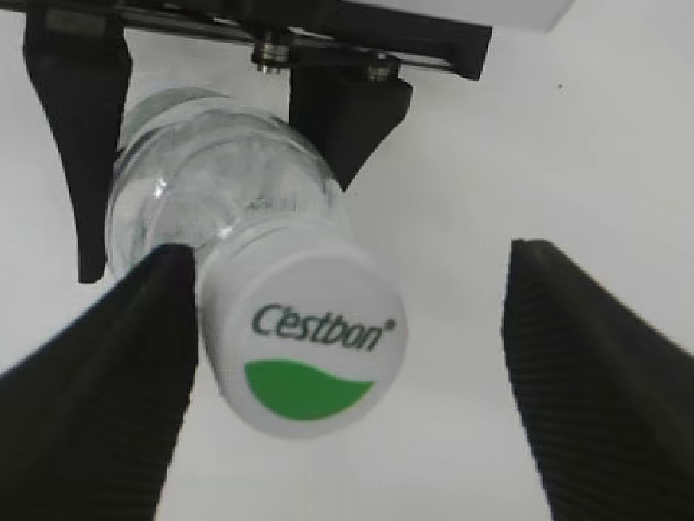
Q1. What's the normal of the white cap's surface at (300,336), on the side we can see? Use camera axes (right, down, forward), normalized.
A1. (0.29, 0.23, -0.93)

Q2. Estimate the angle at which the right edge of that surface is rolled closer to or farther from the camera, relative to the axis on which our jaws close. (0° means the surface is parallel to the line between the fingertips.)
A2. 16° farther from the camera.

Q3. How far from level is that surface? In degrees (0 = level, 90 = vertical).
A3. 2°.

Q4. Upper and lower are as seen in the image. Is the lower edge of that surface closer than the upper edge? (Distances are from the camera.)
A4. Nope.

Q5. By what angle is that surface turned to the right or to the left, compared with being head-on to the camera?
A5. 14° to the right.

